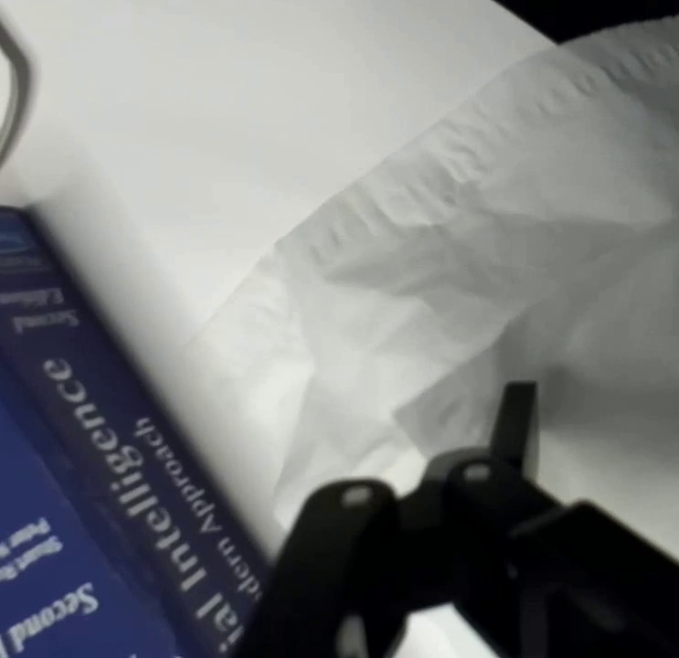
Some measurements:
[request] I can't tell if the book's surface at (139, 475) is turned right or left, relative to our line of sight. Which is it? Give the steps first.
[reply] Normal (right, down, forward): [0.76, -0.50, -0.42]
Result: right
